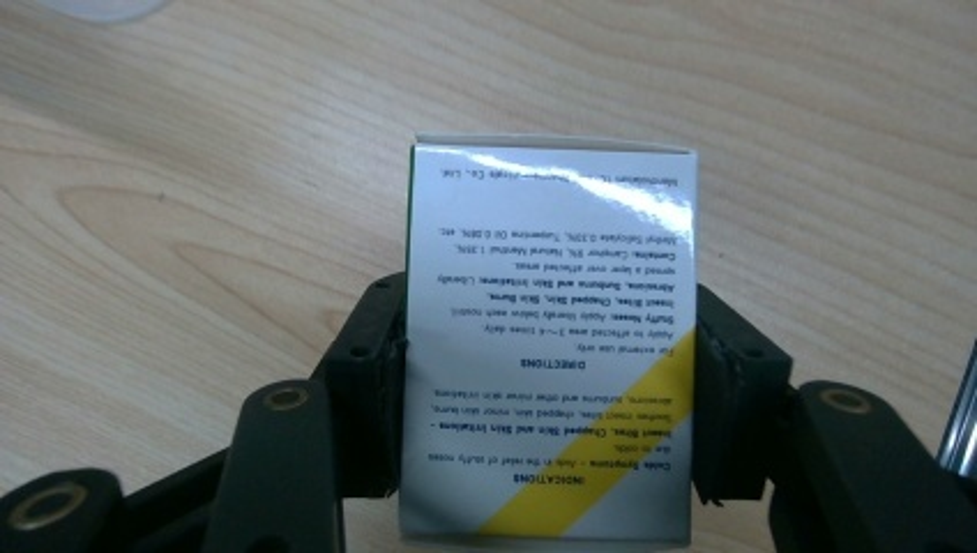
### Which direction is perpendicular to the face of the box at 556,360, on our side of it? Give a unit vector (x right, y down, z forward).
x=-0.03, y=-0.09, z=-1.00

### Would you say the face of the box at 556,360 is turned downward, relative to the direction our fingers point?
No

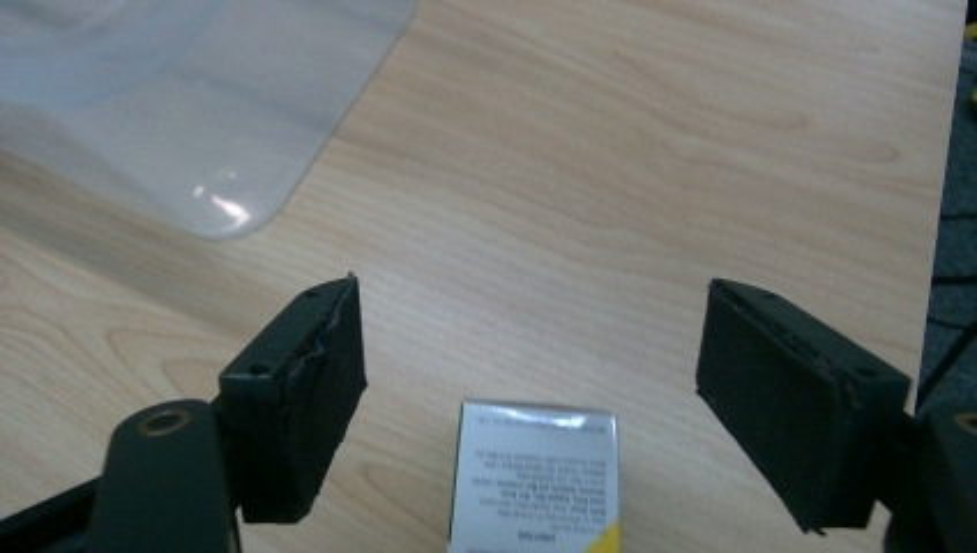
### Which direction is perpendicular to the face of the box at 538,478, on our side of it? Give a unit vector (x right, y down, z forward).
x=0.02, y=-0.36, z=-0.93

